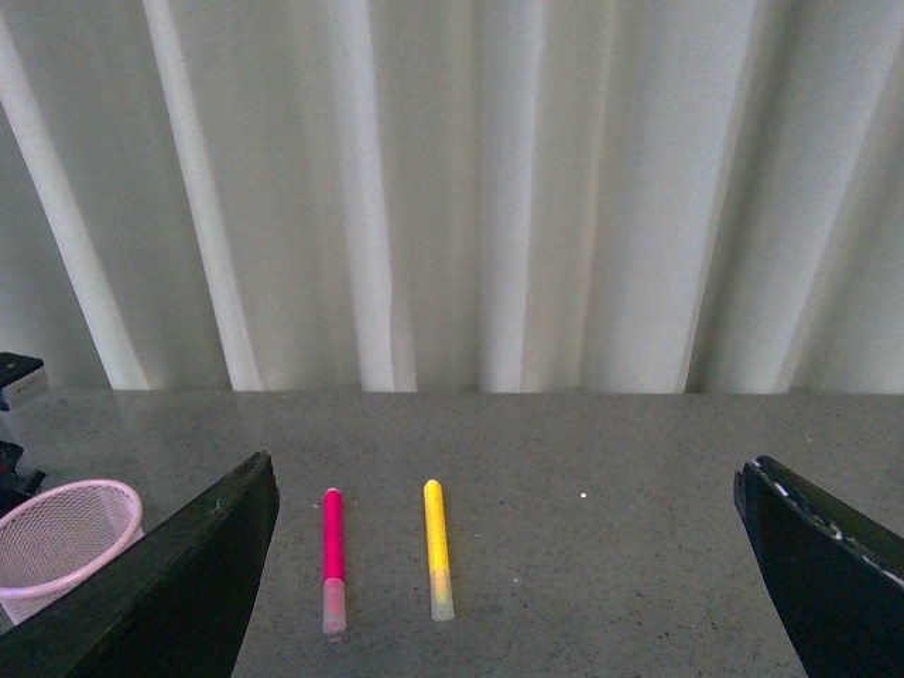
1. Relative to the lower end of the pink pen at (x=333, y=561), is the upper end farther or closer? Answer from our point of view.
farther
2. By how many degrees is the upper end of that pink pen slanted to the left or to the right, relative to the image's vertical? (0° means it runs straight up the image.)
0 degrees
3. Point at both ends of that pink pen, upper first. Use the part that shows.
(x=333, y=487) and (x=334, y=640)
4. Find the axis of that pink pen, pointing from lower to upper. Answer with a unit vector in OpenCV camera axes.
x=-0.18, y=-0.48, z=0.86
